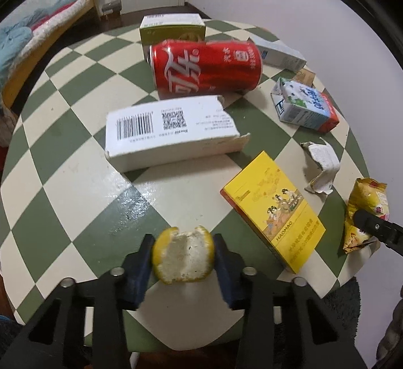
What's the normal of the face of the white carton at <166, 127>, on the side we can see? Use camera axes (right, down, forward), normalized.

x=0.13, y=-0.25, z=-0.96

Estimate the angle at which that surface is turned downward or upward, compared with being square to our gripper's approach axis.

upward by 27 degrees

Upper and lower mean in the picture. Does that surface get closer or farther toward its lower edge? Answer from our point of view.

closer

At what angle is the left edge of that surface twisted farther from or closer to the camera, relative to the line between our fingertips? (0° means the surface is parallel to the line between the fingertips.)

closer to the camera by 1 degree

